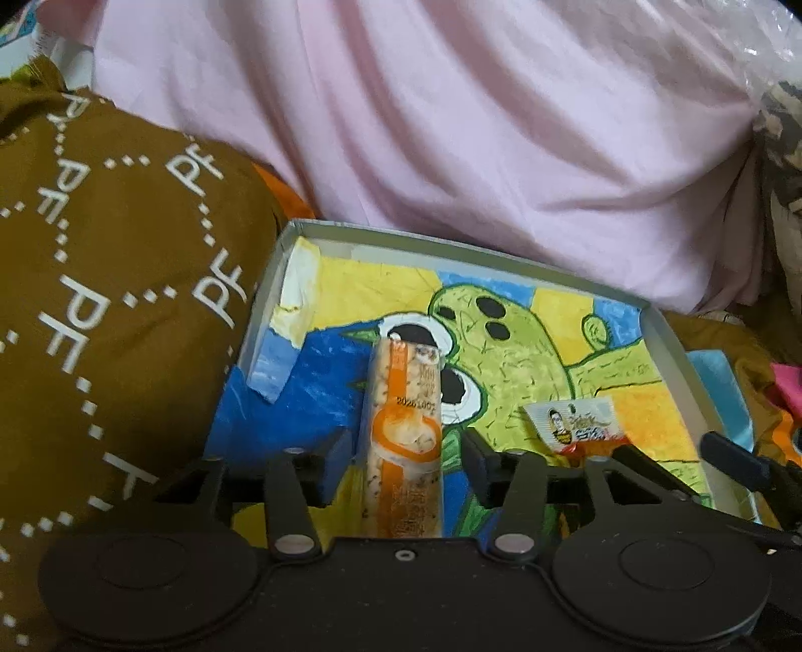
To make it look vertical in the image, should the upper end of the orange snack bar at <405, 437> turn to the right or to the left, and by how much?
Turn it 1 deg left
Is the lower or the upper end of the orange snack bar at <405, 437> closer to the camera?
Lower
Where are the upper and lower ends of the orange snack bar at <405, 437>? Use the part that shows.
<408, 336> and <403, 538>
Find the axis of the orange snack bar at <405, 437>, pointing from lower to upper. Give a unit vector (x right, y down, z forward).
[0.03, -0.73, 0.68]
